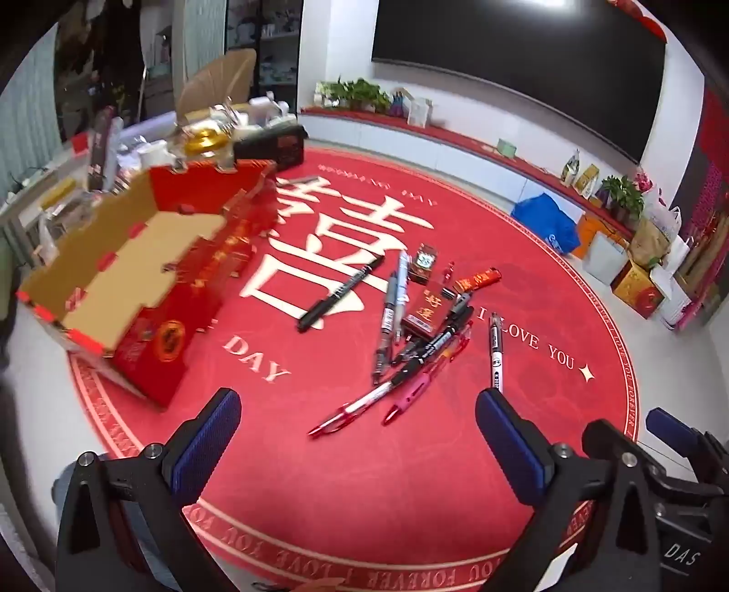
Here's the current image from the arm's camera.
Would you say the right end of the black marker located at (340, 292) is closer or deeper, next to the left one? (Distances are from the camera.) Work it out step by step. Ends: right (384, 256); left (296, 329)
Axis, left to right (right, down, forward): (0.59, -0.54, 0.60)
Result: deeper
